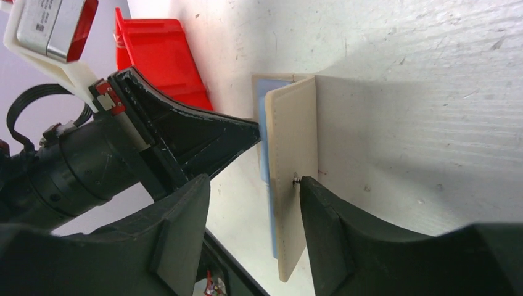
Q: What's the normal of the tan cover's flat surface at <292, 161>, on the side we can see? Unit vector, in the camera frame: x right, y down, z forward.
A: (0.88, 0.06, -0.48)
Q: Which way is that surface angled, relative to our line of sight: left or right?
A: Right
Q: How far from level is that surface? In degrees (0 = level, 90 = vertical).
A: 62°
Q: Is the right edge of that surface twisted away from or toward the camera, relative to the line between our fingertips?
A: Away
